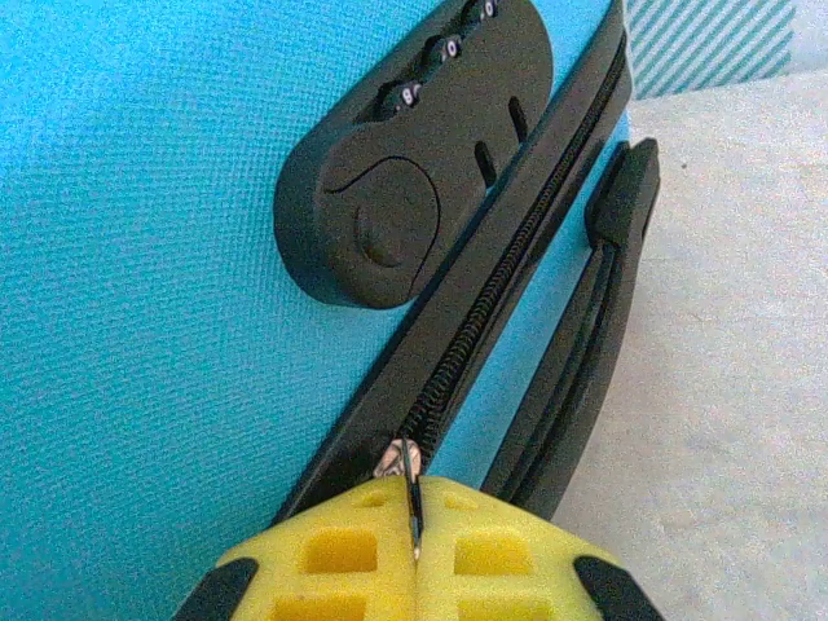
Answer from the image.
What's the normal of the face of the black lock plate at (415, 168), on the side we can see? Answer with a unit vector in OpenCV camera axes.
x=0.72, y=0.05, z=-0.69
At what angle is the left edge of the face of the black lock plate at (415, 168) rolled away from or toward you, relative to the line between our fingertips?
46 degrees toward
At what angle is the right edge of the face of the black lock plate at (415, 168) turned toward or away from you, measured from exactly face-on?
47 degrees away
